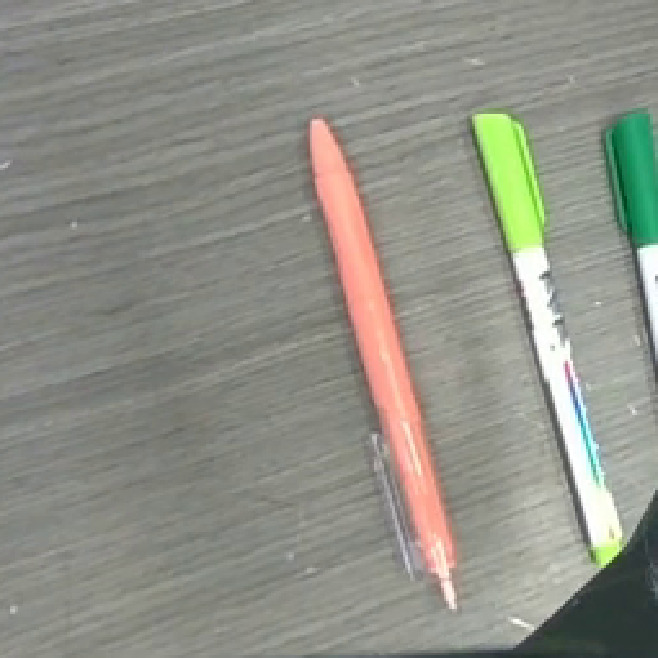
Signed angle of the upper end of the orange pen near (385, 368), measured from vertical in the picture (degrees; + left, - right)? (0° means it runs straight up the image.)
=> 16
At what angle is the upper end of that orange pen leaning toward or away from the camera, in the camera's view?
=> 1° away from the camera
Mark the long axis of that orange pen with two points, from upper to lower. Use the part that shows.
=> (316, 119) and (454, 608)
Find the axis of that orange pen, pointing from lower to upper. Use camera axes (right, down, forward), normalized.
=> x=-0.25, y=-0.97, z=0.06
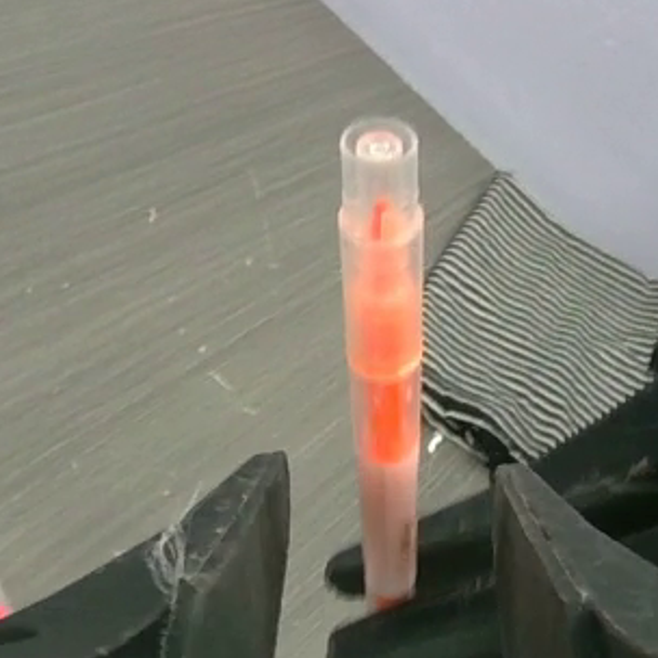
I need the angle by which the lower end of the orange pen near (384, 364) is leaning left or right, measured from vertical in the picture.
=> 1° right
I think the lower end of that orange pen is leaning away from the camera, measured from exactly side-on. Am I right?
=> Yes
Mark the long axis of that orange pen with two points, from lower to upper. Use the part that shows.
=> (390, 607) and (379, 119)
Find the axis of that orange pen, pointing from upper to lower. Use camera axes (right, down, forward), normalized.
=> x=0.06, y=0.73, z=0.68
